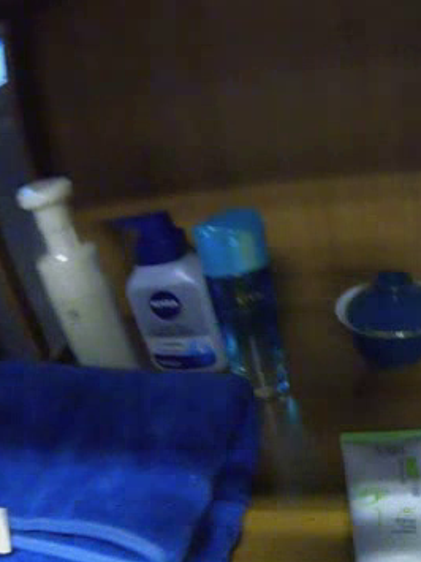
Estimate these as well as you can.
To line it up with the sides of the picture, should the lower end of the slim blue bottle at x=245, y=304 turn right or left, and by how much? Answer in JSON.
{"turn": "left", "degrees": 15}
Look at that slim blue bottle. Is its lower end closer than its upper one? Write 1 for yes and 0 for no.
0
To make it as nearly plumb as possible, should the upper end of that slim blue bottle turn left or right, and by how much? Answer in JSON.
{"turn": "left", "degrees": 1}
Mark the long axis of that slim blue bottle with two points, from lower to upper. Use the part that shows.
x=270, y=397 and x=222, y=211
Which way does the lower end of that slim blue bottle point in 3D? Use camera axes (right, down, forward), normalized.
x=0.23, y=0.88, z=0.41
